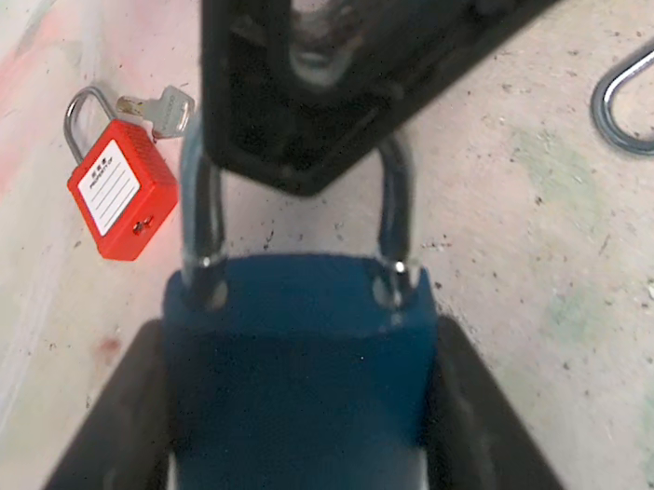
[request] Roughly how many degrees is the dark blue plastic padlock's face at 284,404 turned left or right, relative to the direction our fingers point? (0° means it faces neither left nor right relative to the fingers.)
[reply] Left by 3°.
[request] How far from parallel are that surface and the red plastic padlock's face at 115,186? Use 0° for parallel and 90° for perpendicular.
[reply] 48°.
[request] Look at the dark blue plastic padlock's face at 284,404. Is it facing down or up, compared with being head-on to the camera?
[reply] Down.
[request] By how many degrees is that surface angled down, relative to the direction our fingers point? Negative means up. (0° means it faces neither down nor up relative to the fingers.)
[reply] -14
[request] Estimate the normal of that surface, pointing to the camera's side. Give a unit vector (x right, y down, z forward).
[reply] x=0.00, y=0.56, z=-0.83
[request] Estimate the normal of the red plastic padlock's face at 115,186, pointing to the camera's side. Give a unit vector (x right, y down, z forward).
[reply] x=-0.49, y=-0.07, z=-0.87
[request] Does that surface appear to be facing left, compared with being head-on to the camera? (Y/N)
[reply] Y
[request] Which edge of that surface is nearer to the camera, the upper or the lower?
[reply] Lower.
